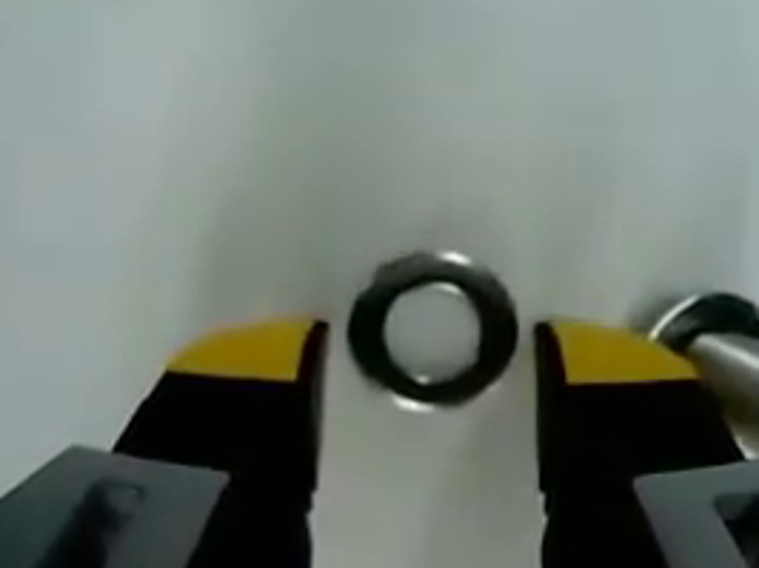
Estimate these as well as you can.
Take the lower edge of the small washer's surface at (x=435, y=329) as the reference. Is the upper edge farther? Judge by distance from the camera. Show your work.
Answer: Normal (right, down, forward): [-0.07, 0.12, -0.99]
Result: Nope.
